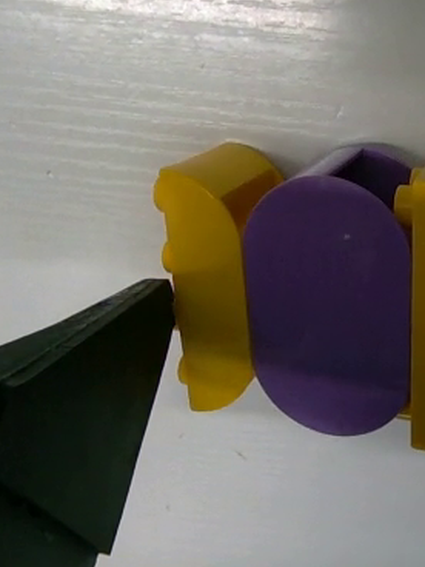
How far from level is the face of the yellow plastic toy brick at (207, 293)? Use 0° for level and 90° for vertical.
13°

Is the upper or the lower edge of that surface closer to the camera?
upper

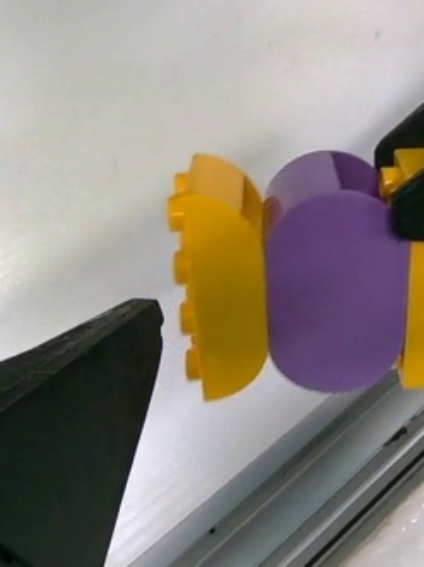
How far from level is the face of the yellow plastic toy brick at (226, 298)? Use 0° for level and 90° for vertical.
32°

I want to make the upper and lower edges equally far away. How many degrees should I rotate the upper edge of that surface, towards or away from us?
turn it 28° away from us

